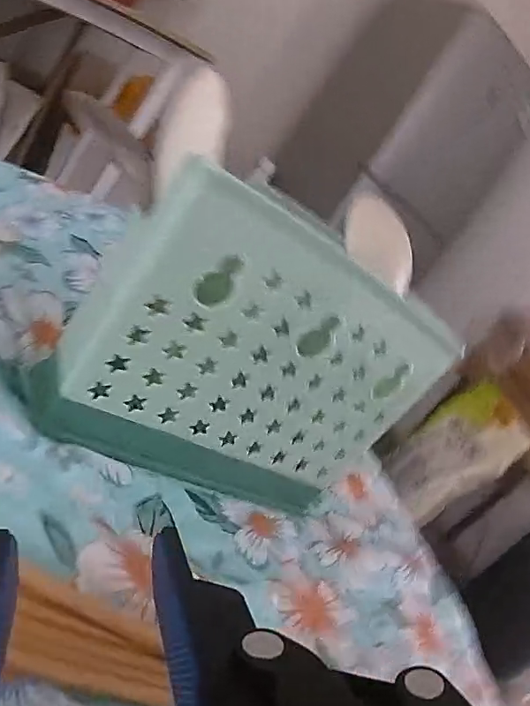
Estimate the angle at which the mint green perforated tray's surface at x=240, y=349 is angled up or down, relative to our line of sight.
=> 37° down
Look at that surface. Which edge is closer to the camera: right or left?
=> left
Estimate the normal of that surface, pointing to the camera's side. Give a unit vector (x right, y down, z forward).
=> (0.30, 0.59, -0.75)
